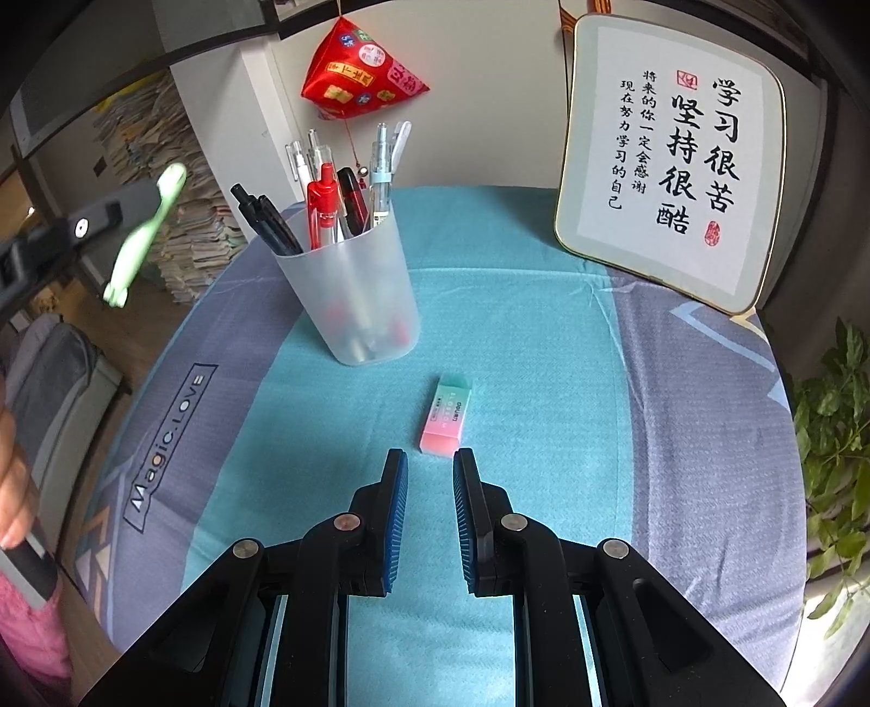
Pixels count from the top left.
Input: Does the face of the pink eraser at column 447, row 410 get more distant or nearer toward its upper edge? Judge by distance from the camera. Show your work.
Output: Normal (right, down, forward): [-0.15, -0.62, -0.77]
Result: More distant
